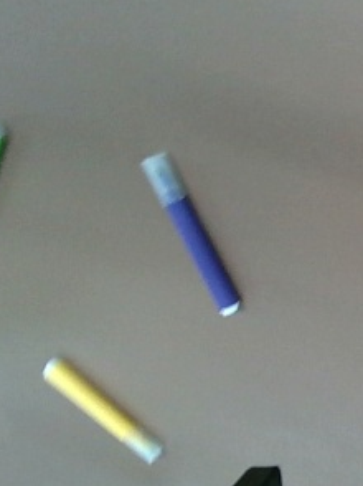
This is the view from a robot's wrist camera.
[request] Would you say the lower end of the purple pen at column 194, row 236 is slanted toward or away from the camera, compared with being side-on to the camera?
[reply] away
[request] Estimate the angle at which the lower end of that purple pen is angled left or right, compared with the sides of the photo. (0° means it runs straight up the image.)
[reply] right by 28°
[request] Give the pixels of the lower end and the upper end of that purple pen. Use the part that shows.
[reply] column 235, row 312 and column 152, row 156
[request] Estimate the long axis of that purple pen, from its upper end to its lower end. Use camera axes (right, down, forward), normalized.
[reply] x=0.43, y=0.89, z=0.14
